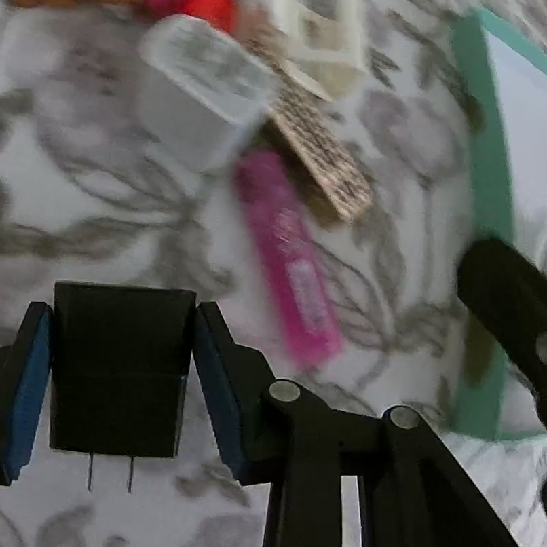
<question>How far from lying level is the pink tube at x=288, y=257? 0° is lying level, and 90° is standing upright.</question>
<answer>1°.</answer>
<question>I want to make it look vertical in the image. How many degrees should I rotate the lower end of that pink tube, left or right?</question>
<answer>Turn it 19° left.</answer>
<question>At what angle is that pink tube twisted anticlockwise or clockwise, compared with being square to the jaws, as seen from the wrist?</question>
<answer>20° anticlockwise.</answer>
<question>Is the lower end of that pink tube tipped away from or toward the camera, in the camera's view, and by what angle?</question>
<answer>0°.</answer>
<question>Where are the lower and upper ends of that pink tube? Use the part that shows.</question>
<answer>x=321, y=365 and x=248, y=151</answer>
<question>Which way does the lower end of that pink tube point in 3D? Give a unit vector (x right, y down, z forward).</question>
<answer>(0.33, 0.94, 0.03)</answer>
